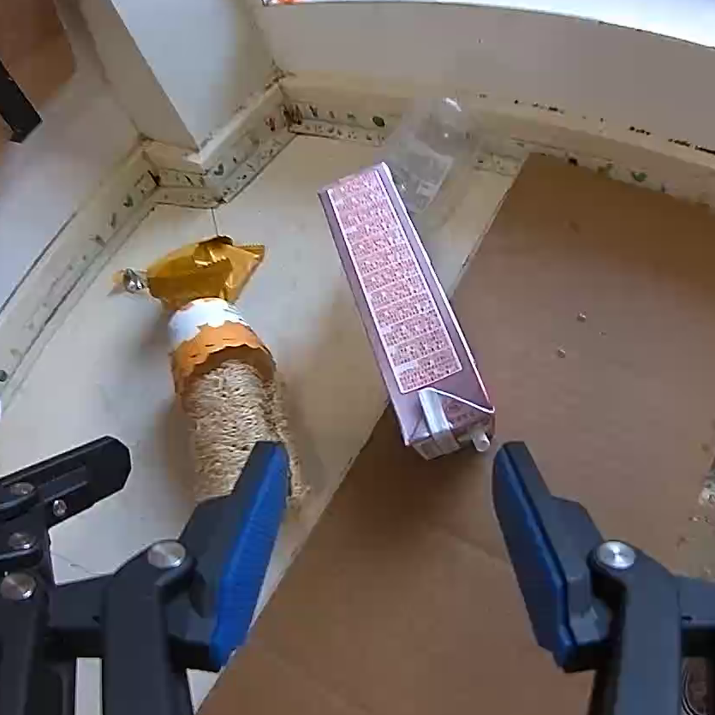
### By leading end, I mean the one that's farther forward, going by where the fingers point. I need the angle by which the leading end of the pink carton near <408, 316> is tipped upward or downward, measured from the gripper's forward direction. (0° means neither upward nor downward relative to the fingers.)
48° up

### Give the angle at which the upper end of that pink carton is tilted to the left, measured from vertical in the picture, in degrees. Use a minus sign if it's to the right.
22

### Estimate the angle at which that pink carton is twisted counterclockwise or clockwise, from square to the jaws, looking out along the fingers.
25° CCW

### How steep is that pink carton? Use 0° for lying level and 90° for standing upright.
9°

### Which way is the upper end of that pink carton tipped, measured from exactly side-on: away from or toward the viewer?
Away

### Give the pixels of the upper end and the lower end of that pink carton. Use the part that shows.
<350, 173> and <464, 459>

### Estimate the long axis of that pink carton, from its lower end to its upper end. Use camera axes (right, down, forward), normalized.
(-0.30, -0.88, 0.38)

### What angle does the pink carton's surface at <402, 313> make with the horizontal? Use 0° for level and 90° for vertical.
9°

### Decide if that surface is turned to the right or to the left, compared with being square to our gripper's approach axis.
Left

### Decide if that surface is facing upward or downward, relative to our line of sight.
Up

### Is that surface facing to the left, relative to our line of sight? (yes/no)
Yes

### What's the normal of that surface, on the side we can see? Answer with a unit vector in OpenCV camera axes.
(-0.27, -0.31, -0.91)

